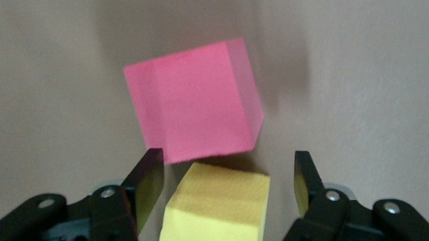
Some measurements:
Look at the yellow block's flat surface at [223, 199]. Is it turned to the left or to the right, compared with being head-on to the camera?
To the right.

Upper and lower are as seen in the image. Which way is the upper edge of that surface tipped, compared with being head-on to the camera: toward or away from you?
Away from me.

